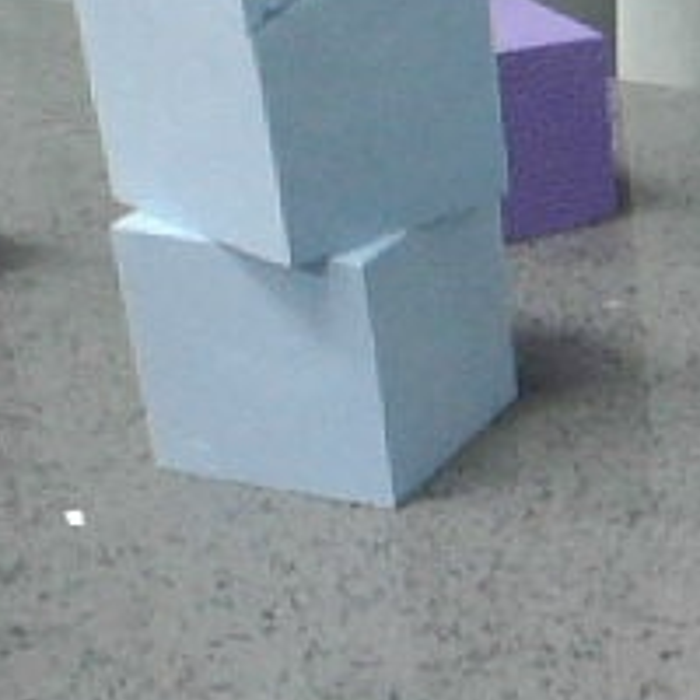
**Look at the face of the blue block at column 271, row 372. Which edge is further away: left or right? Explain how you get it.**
Normal (right, down, forward): x=-0.50, y=0.43, z=-0.75
Result: the left edge

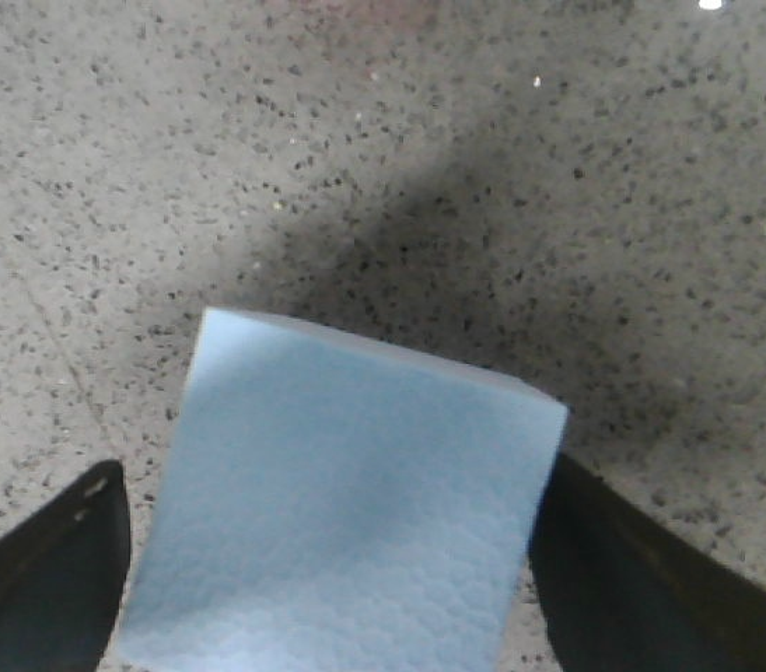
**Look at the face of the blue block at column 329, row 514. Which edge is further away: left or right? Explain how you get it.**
Normal (right, down, forward): x=-0.08, y=-0.02, z=-1.00
Result: the left edge

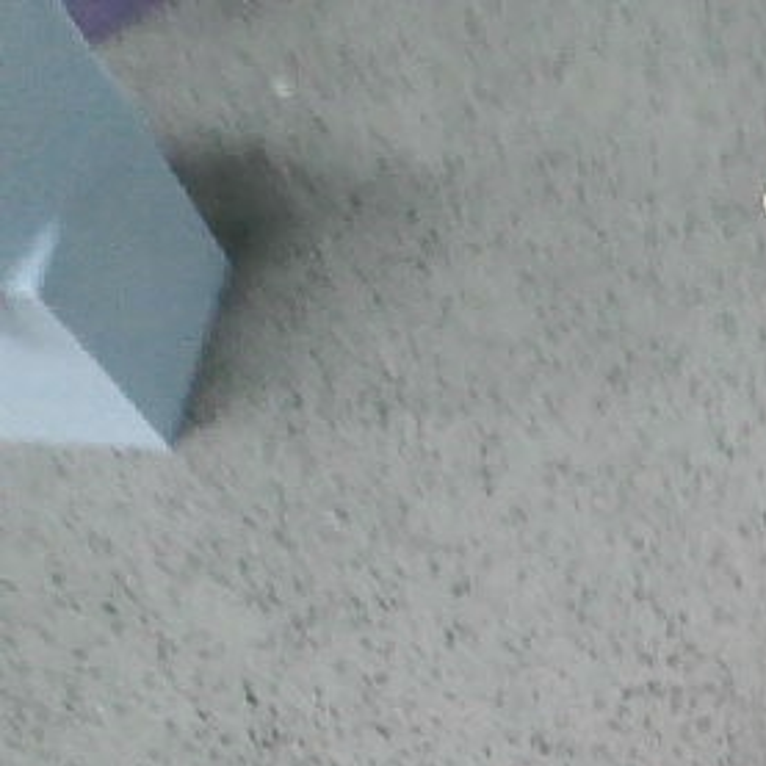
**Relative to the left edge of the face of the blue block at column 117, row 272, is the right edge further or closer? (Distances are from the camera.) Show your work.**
Normal (right, down, forward): x=0.93, y=0.02, z=-0.36
Result: further

